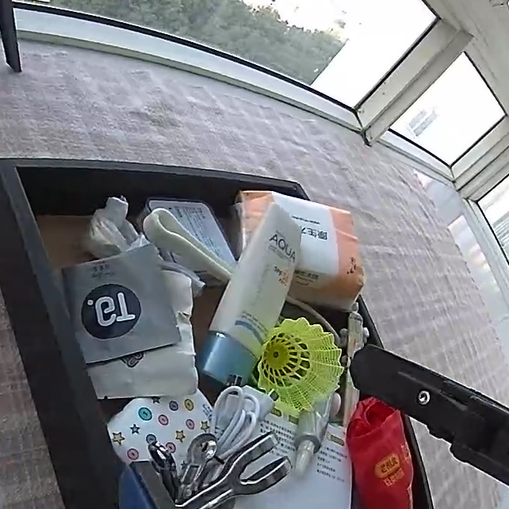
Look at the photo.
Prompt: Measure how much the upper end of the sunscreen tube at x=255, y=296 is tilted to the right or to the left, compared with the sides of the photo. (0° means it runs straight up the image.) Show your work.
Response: Ends: upper x=287, y=208; lower x=217, y=382
Result: right by 22 deg

